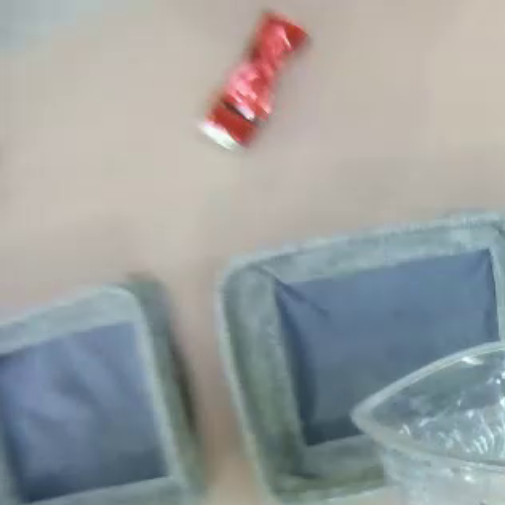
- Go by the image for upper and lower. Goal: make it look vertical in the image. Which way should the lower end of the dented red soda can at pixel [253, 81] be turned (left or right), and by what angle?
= Turn it right by 29°.
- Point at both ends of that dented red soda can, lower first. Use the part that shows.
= [220, 145] and [289, 19]
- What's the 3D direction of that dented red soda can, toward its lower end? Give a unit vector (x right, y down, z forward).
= [-0.38, 0.92, 0.08]
